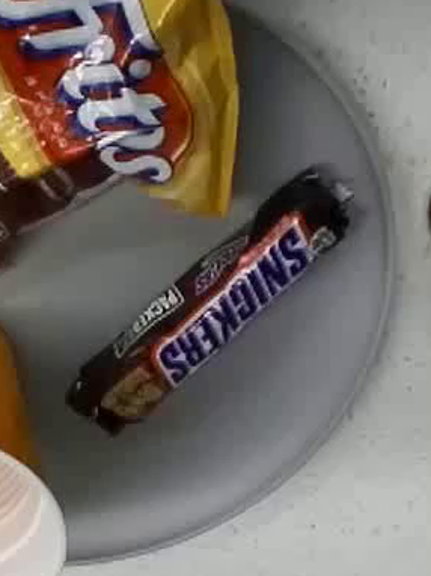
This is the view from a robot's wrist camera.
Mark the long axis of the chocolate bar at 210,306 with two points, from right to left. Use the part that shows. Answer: 341,183 and 86,422
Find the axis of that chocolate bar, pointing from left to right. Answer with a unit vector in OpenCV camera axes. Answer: x=0.71, y=-0.68, z=-0.20
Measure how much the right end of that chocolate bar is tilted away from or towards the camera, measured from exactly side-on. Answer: towards the camera by 13 degrees
